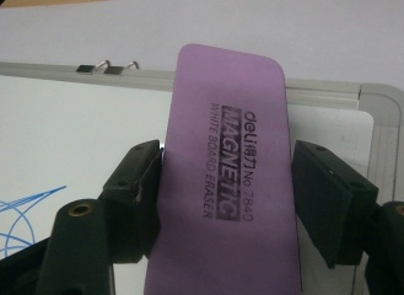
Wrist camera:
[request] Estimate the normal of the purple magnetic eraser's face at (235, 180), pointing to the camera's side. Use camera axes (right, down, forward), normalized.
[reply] (0.08, -0.36, -0.93)
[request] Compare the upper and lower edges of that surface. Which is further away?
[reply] upper
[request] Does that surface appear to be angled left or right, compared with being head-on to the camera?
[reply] right
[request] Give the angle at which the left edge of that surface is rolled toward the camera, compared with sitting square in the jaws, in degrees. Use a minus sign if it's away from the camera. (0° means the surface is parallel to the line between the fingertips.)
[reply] 4
